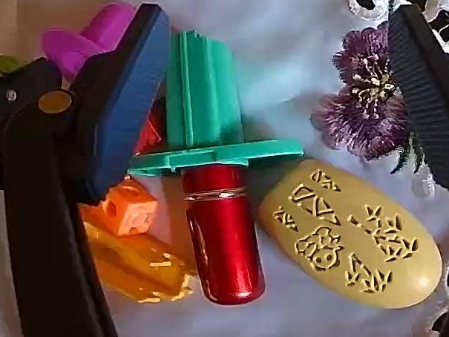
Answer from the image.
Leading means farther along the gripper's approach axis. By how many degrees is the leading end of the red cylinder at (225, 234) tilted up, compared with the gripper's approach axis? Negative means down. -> 40
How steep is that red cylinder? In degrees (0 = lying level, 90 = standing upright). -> 4 degrees
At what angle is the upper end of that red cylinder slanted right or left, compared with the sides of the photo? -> left by 12 degrees
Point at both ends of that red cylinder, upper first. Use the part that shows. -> (211, 164) and (241, 303)
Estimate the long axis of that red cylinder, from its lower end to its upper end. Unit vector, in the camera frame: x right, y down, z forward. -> x=-0.16, y=-0.99, z=0.02
